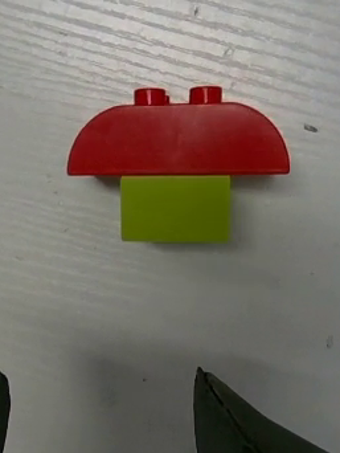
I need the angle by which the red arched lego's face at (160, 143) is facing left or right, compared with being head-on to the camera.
7 deg left
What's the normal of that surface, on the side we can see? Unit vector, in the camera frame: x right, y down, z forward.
[-0.11, 0.00, -0.99]
